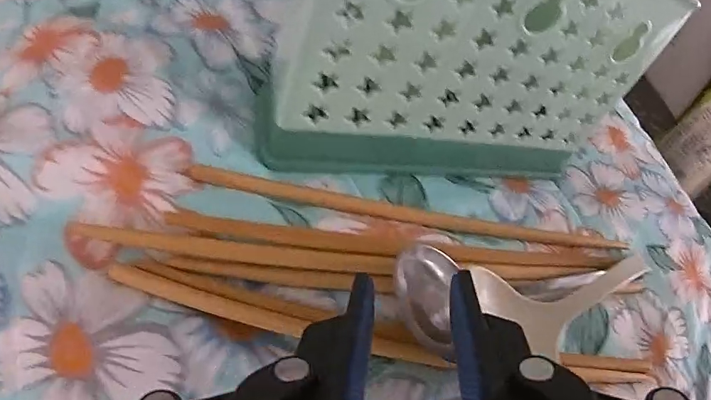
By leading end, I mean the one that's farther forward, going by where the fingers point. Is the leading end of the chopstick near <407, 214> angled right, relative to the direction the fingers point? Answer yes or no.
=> yes
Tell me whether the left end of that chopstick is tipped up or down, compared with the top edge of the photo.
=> up
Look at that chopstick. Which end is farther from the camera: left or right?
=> right
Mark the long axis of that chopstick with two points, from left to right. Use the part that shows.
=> <187, 173> and <627, 249>
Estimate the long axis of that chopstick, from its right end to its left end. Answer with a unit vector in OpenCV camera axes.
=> [-0.95, -0.17, -0.28]
